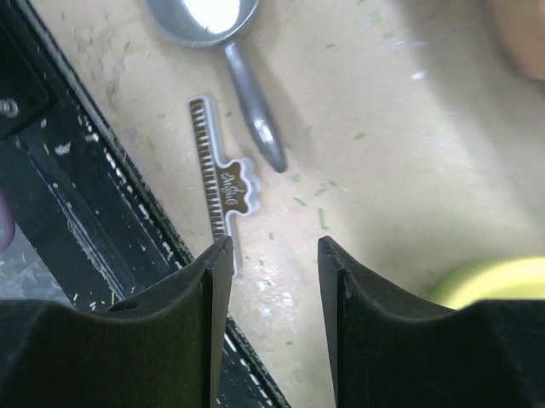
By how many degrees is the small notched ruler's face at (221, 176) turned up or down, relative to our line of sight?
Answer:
down by 7 deg
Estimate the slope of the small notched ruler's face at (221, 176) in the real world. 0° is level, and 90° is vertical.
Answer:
21 deg
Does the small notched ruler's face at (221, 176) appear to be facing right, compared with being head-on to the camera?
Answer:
no
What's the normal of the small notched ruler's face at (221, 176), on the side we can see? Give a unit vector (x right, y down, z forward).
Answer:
(-0.46, 0.17, -0.87)
